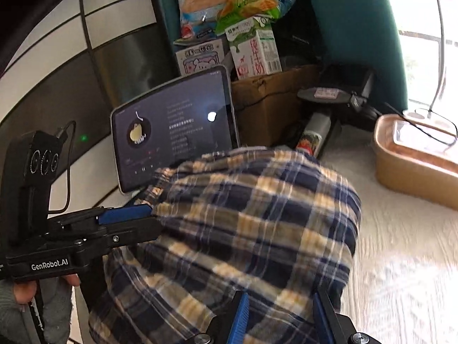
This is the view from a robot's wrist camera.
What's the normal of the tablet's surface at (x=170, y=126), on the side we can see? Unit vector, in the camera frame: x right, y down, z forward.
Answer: [-0.23, 0.06, -0.97]
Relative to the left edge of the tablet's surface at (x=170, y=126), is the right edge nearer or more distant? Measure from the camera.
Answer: Nearer.
